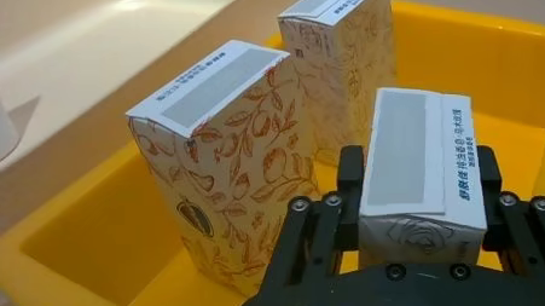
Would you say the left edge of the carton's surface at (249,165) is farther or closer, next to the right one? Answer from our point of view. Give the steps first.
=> Normal (right, down, forward): x=0.78, y=0.27, z=-0.57
Result: Closer.
